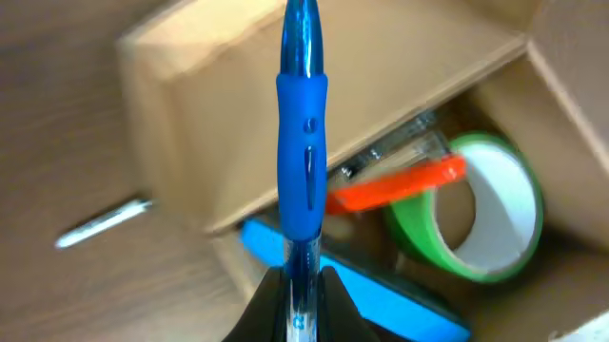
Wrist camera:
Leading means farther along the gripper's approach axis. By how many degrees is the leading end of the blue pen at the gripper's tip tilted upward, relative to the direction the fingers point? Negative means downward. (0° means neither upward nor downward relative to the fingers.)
75
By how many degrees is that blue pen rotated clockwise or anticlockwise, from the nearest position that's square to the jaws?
0 deg.
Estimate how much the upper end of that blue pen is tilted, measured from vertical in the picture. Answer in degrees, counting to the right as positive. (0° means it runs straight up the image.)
0
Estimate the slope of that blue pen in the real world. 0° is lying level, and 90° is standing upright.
12 deg.
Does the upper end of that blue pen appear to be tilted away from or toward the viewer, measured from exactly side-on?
Toward.
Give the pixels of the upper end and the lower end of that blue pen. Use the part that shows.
(303, 0) and (302, 341)
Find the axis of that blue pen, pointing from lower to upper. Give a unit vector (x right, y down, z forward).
x=0.00, y=-0.98, z=-0.19
